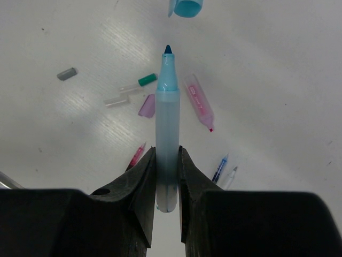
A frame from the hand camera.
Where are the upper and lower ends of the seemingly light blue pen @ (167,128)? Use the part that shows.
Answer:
(168,45) and (166,212)
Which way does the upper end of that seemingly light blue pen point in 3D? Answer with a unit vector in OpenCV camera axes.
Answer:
[0.01, -0.97, -0.26]
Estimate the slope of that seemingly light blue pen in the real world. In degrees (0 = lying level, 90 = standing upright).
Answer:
9°
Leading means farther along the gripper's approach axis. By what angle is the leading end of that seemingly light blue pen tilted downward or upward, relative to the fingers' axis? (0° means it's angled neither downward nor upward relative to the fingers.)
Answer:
Up by 55°
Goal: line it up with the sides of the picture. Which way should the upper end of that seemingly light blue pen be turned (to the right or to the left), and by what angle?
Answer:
Turn it left by 1°
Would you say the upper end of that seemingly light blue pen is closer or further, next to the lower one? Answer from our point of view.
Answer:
Closer
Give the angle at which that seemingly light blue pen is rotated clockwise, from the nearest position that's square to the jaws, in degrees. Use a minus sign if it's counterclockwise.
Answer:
2
